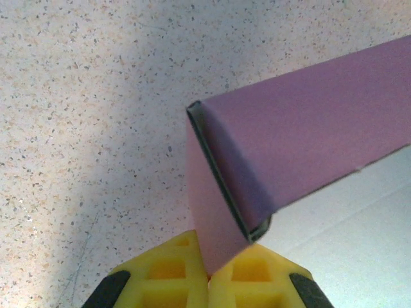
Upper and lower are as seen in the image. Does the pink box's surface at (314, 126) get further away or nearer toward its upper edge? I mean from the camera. Further away.
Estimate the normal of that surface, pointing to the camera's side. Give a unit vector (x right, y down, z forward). (-0.01, -0.59, -0.81)
